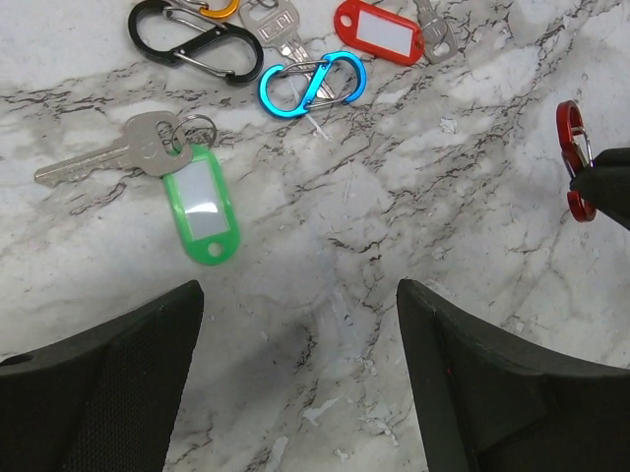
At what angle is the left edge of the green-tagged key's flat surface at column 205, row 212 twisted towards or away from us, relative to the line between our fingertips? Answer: Towards us by 25 degrees.
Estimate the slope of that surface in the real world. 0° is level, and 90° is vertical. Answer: 3 degrees.
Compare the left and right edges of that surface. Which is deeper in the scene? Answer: The right edge.
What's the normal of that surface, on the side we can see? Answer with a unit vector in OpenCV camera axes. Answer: x=0.42, y=0.03, z=-0.91
